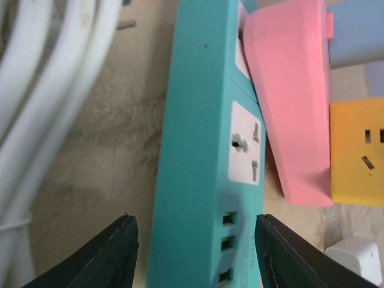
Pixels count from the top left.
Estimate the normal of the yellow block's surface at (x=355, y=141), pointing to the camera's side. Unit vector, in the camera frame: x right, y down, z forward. x=-0.48, y=-0.20, z=-0.85
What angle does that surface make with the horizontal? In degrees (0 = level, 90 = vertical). 64 deg
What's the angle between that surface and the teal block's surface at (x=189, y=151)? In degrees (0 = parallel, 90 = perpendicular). 2 deg
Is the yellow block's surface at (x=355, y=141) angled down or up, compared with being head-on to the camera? up
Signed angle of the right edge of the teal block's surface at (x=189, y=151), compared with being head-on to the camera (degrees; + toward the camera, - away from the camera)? 32
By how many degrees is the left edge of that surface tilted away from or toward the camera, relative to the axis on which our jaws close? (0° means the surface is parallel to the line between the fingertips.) 29 deg away
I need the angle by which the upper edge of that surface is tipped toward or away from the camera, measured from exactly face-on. 13 deg away
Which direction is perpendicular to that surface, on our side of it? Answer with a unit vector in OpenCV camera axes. x=-0.51, y=-0.22, z=-0.83
